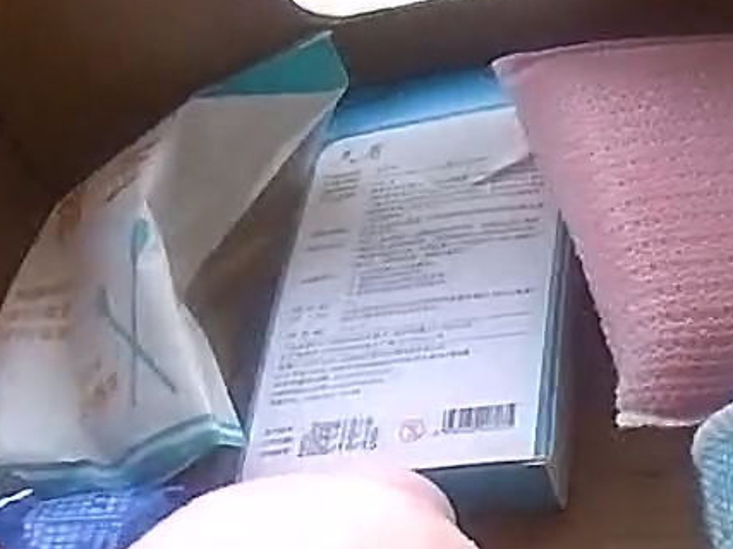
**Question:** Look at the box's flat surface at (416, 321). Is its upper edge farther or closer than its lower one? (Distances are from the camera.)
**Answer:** farther

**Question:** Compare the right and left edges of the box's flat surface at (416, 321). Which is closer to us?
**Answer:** right

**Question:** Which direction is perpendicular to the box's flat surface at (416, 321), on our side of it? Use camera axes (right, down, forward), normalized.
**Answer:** x=-0.30, y=-0.65, z=-0.70

